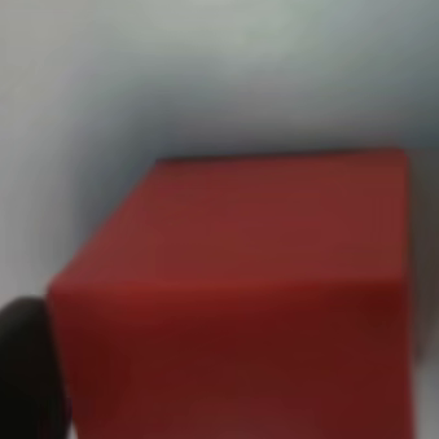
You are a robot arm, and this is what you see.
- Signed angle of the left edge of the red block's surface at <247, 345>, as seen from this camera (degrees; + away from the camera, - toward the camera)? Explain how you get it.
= Normal (right, down, forward): (-0.21, 0.43, -0.88)
Result: 12
